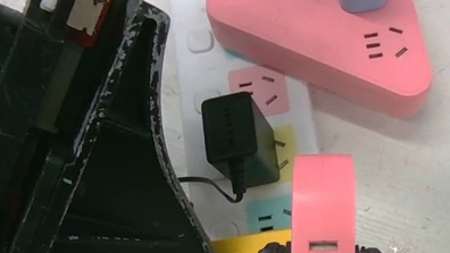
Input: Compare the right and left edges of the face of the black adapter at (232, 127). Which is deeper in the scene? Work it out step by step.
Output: Normal (right, down, forward): [-0.29, -0.38, -0.88]
Result: Left
